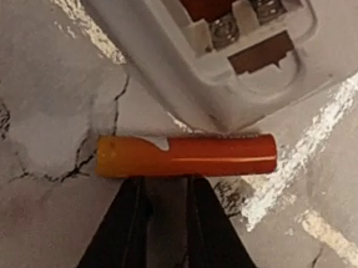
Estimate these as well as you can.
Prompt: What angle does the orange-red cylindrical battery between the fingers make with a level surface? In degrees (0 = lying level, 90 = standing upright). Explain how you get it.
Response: Ends: right (276, 151); left (96, 158)
Axis, left to right (right, down, forward): x=1.00, y=-0.03, z=0.07
Up: x=0.10, y=0.10, z=-0.99
Result: 2°

